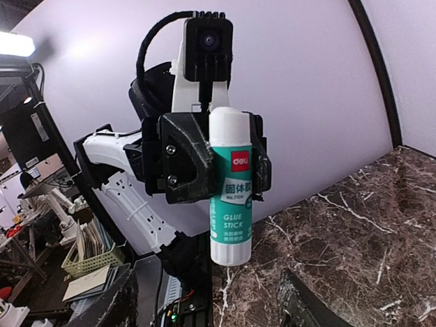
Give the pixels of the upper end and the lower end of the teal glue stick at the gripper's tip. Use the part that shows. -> column 231, row 107 and column 230, row 265
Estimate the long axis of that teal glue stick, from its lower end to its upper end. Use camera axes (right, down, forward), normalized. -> [-0.01, -0.99, -0.10]
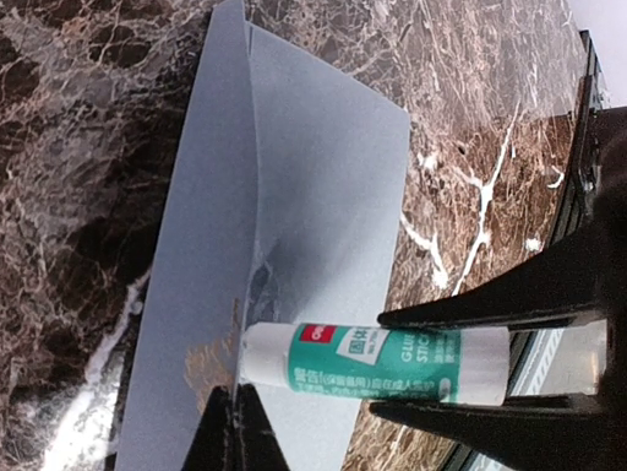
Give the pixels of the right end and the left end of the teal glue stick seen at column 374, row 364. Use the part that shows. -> column 508, row 369 and column 241, row 348
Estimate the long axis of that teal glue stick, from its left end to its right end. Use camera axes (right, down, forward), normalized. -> [0.94, 0.00, -0.35]
